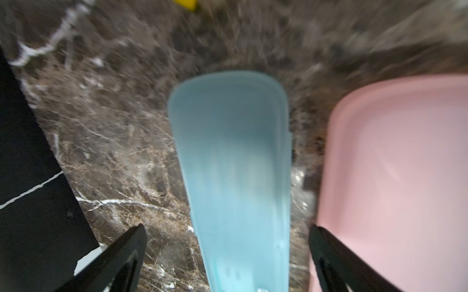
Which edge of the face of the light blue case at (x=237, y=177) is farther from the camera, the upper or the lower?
Lower.
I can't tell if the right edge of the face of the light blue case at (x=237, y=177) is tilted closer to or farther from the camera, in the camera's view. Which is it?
Closer.
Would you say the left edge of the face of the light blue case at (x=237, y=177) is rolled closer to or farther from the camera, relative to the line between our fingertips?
Farther.
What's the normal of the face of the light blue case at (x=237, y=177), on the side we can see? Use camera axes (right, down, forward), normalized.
[-0.30, 0.39, -0.87]
